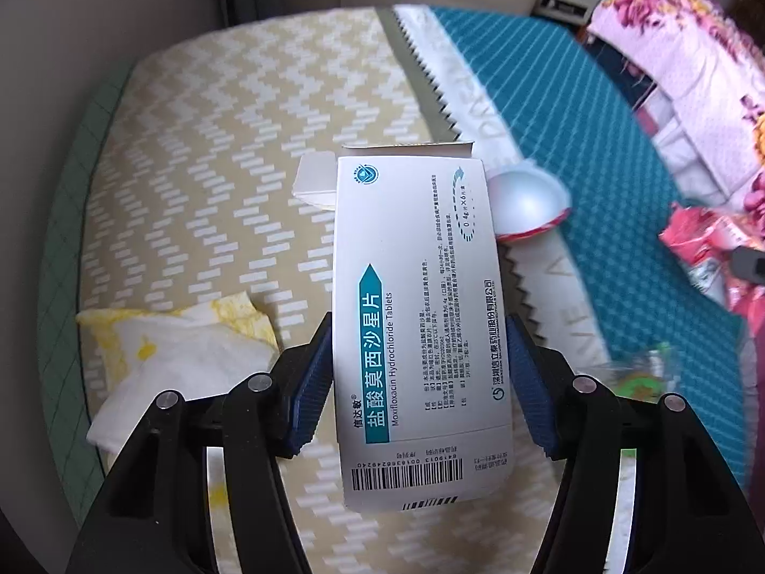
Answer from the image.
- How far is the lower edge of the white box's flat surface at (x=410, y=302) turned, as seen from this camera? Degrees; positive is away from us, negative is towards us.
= -11
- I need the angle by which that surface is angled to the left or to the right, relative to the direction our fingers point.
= To the right by 6°
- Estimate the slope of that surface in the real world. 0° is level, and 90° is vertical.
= 4°
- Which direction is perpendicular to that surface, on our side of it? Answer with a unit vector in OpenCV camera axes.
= [-0.02, -0.23, -0.97]
